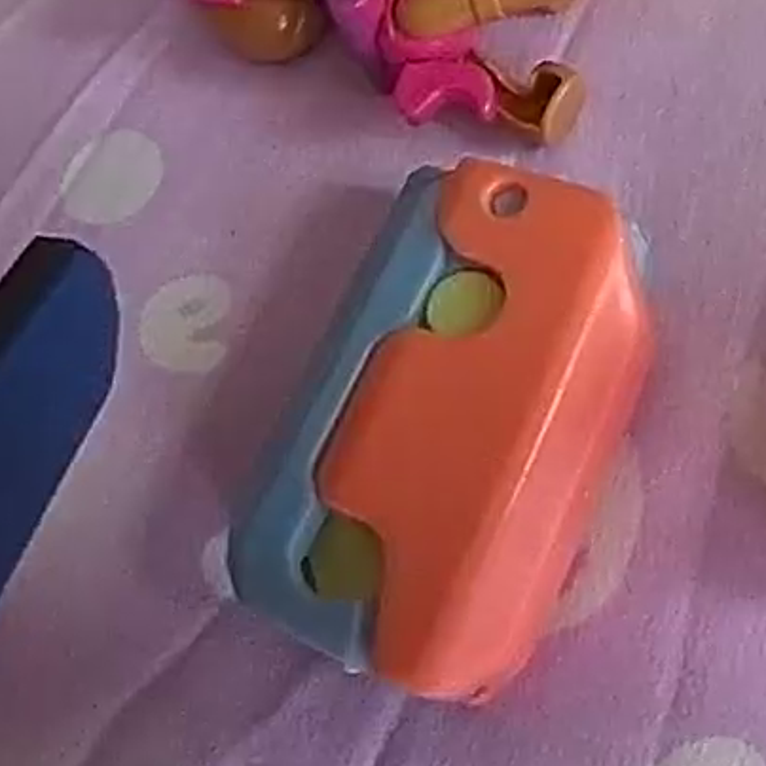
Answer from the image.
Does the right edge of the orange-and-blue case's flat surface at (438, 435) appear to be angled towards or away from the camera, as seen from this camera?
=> towards the camera
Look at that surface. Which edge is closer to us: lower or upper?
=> the lower edge
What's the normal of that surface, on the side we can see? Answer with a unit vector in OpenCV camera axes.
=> [-0.37, -0.31, -0.88]
